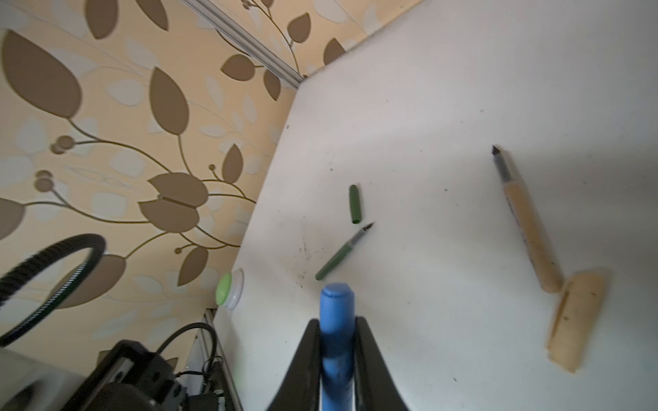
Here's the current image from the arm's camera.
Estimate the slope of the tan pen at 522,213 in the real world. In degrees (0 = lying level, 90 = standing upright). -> 1 deg
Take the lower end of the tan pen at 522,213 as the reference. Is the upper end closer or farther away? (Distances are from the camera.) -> farther away
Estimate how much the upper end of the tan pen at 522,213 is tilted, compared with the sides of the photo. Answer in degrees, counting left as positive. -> 23
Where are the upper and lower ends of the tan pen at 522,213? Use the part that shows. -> 493,145 and 556,292
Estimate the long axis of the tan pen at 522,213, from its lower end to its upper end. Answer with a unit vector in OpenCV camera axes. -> x=0.02, y=-0.87, z=0.49
